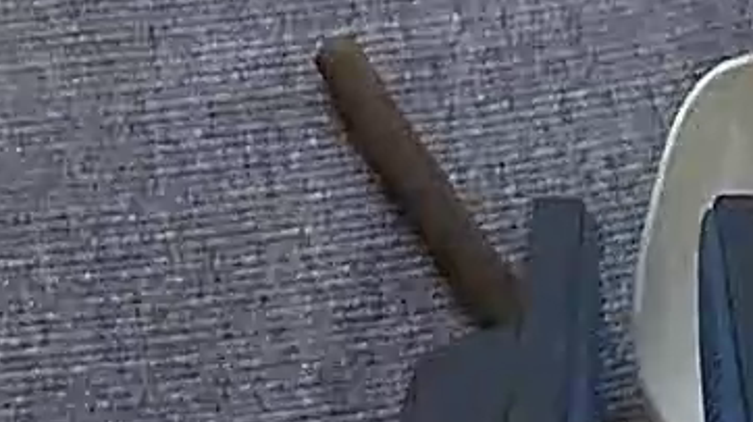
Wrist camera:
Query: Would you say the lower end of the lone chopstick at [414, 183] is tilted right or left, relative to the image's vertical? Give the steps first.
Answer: Ends: lower [511, 321]; upper [320, 42]
Result: Right.
